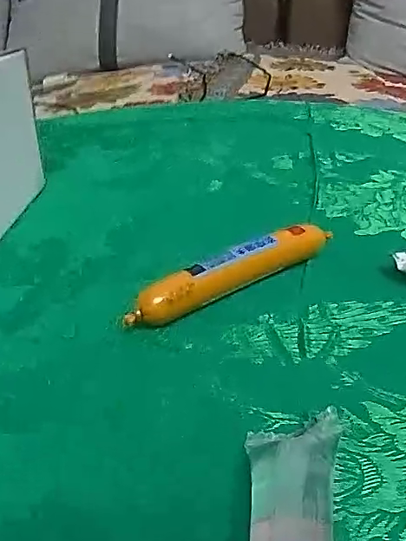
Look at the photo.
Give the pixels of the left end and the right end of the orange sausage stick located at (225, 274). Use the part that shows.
(123, 322) and (329, 233)
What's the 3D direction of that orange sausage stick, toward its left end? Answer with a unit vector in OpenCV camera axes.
x=-0.81, y=0.35, z=-0.47
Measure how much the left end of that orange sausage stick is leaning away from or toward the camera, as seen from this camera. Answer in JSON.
{"direction": "toward", "degrees": 32}
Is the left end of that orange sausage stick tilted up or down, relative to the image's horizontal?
down
